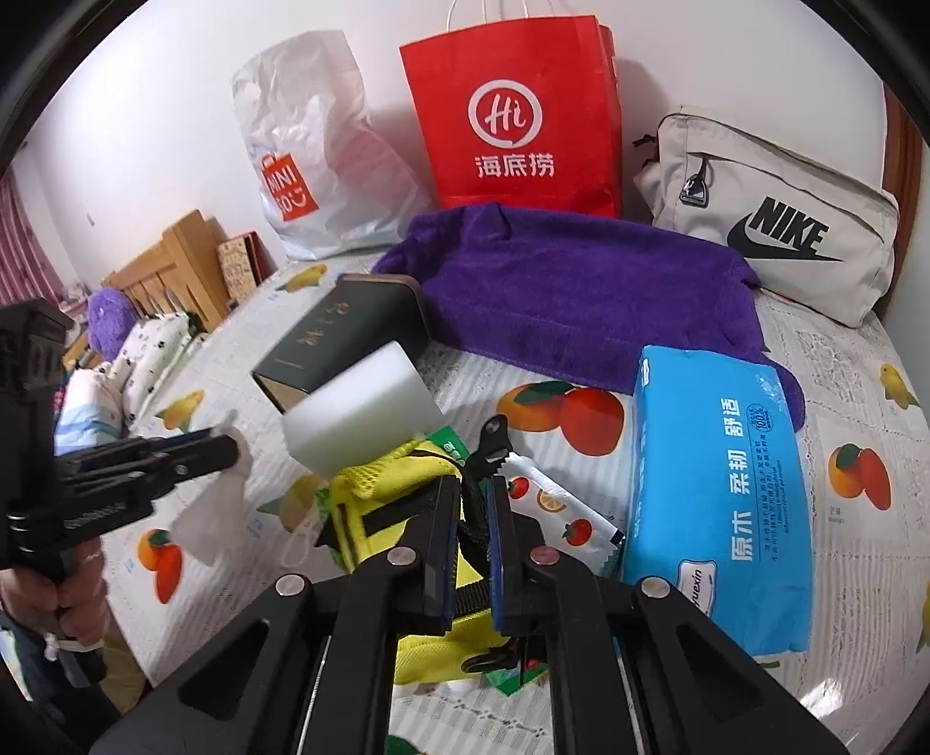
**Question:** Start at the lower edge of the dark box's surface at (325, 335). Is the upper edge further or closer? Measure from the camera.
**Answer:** Further.

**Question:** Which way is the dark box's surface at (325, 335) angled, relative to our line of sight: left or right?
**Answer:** Left.

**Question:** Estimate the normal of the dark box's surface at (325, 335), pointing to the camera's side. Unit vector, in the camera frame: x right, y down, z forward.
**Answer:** x=-0.18, y=-0.67, z=-0.72

